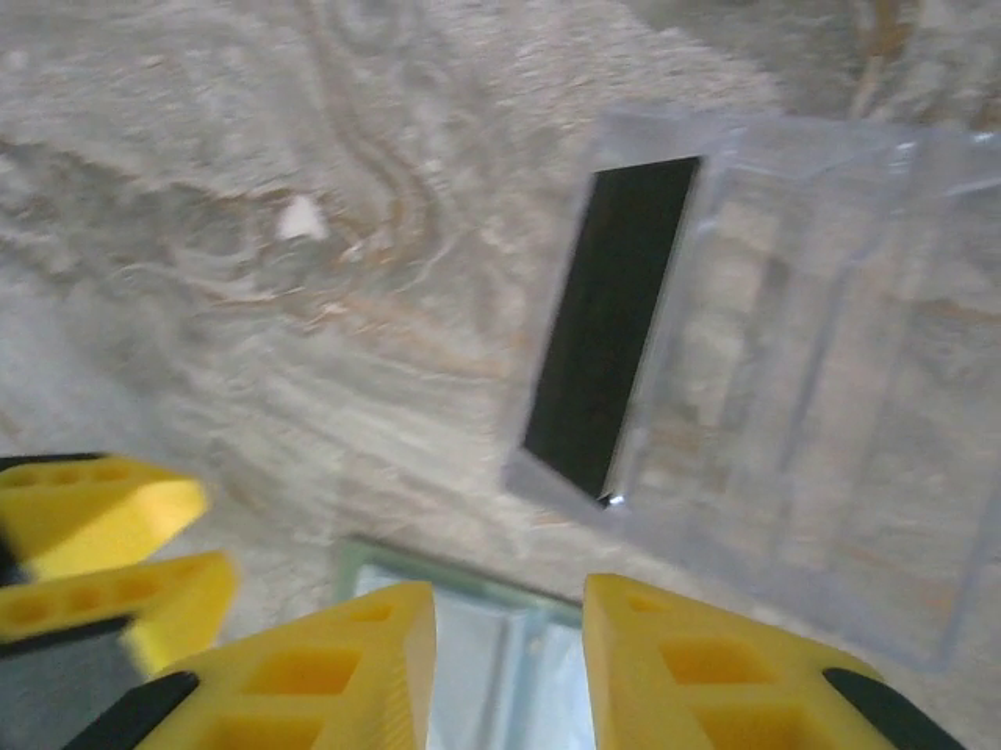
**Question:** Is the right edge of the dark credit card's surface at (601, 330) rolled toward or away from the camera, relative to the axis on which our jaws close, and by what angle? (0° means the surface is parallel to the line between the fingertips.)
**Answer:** 61 degrees toward.

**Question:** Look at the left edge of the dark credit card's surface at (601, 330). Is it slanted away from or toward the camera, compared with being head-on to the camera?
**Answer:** Away.

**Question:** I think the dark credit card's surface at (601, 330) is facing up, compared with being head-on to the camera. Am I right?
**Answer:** Yes.

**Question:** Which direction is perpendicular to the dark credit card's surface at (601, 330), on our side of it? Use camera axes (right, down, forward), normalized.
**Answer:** (-0.88, -0.19, -0.43)

